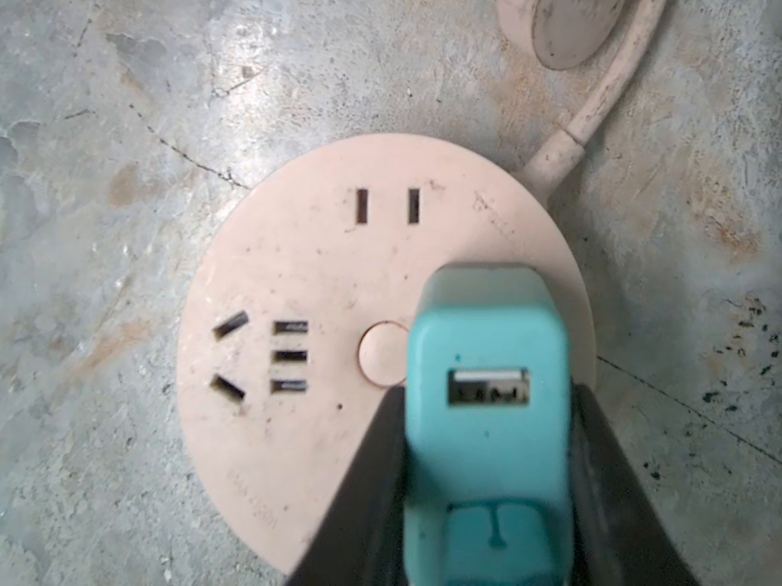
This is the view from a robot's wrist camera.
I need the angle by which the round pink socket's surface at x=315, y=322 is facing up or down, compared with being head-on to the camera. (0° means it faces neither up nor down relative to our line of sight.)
14 degrees down
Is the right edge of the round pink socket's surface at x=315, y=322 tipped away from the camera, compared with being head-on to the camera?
No
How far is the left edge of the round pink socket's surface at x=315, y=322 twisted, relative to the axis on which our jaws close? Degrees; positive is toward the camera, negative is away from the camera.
-1
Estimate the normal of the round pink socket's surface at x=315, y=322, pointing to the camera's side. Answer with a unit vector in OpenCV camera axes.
x=-0.17, y=0.20, z=-0.96
